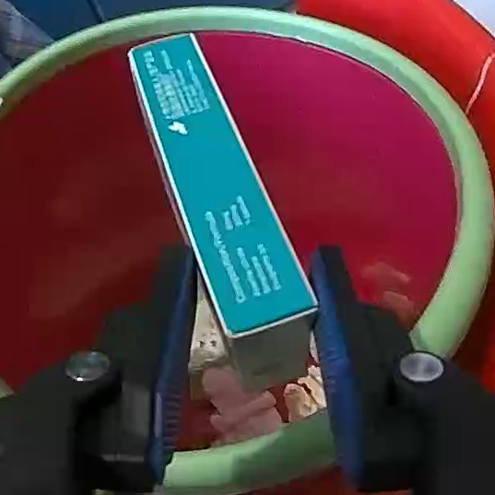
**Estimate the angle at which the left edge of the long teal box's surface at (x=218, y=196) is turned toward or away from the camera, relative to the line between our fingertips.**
2 degrees away from the camera

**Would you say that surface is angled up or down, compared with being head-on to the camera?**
up

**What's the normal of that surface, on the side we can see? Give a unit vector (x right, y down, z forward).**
x=-0.03, y=-0.47, z=-0.88

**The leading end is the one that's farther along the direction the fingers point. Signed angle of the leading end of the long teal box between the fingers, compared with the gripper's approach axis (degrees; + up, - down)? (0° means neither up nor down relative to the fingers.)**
34

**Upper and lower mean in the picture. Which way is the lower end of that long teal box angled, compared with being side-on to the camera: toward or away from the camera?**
toward the camera

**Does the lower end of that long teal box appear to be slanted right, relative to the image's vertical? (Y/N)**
Y

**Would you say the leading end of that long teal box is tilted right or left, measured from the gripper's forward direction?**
left

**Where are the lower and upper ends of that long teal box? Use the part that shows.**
(x=292, y=379) and (x=158, y=38)

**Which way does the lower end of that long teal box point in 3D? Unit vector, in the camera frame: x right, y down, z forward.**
x=0.34, y=0.83, z=-0.44

